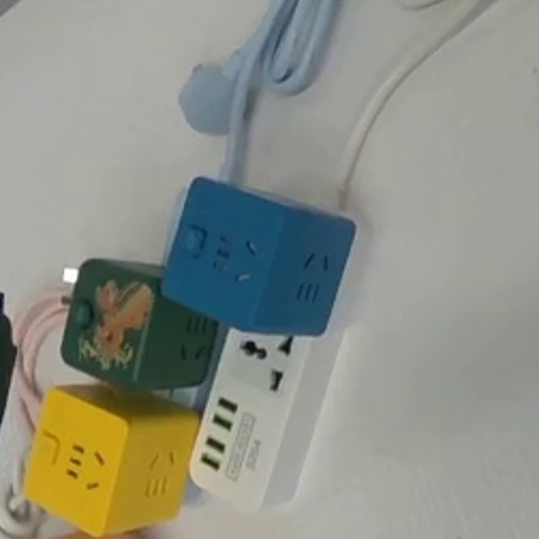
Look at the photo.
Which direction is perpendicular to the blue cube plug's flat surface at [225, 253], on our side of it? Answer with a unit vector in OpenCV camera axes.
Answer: x=-0.58, y=-0.13, z=-0.80
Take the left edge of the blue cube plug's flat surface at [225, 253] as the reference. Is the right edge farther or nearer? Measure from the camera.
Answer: nearer
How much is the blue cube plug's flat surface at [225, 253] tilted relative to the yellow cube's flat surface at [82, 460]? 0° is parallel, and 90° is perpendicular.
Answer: 6 degrees
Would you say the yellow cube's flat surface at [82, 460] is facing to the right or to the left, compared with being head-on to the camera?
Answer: to the left
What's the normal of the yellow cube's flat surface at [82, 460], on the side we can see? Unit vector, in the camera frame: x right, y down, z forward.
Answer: x=-0.52, y=-0.07, z=-0.85
